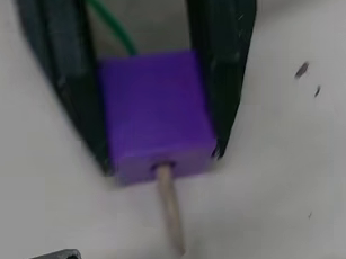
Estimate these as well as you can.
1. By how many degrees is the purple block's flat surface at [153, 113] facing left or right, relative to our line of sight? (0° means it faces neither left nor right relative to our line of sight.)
0 degrees
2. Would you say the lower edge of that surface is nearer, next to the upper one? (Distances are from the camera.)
yes
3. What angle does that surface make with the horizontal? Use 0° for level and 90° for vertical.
8 degrees
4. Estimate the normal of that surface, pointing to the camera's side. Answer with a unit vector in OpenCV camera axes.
(0.05, -0.28, -0.96)
